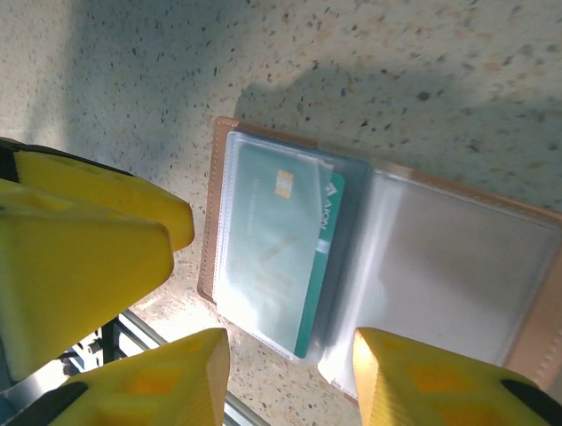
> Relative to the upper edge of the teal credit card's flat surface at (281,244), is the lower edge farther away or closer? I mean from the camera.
Farther away.
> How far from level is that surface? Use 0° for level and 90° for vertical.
2°.
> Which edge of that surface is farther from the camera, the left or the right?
Left.
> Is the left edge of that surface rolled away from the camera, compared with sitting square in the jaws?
Yes.
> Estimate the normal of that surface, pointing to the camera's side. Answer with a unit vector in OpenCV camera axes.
x=-0.63, y=0.18, z=-0.76
